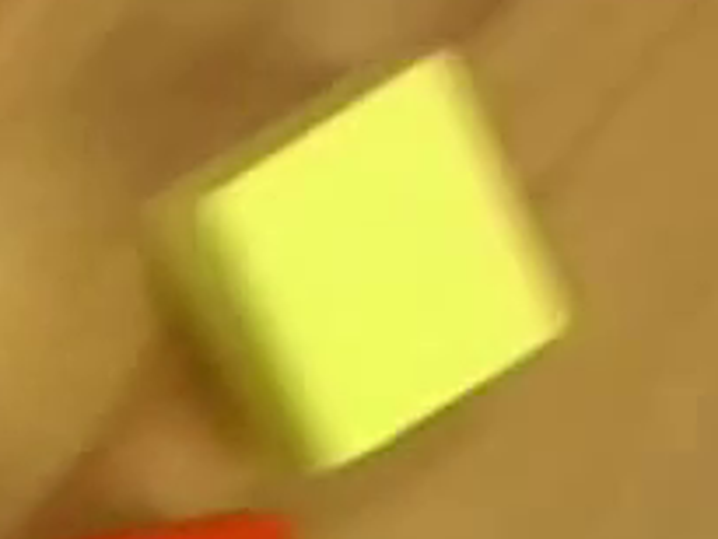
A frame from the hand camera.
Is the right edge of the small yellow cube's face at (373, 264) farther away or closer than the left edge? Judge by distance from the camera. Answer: farther away
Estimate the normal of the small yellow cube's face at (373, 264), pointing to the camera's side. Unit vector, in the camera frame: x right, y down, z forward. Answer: x=0.45, y=-0.07, z=-0.89
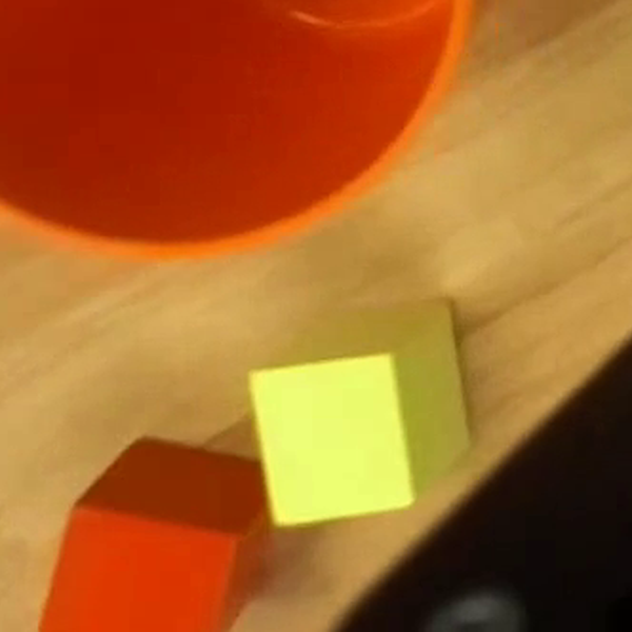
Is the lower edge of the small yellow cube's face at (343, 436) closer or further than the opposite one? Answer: further
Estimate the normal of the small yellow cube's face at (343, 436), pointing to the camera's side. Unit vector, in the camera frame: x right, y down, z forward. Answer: x=-0.29, y=0.36, z=-0.89
